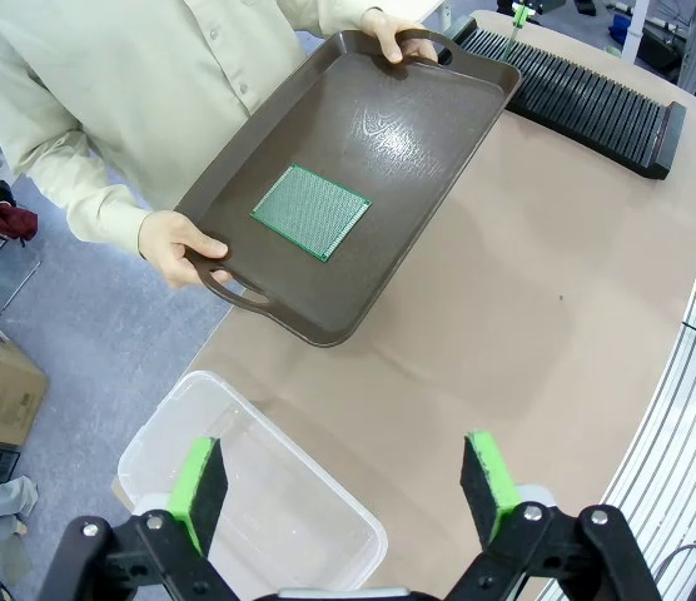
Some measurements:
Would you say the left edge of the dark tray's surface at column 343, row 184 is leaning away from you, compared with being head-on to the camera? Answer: yes
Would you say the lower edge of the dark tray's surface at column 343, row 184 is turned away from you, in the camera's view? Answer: no
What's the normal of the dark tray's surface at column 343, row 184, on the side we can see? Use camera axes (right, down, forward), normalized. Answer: (-0.26, -0.36, -0.90)
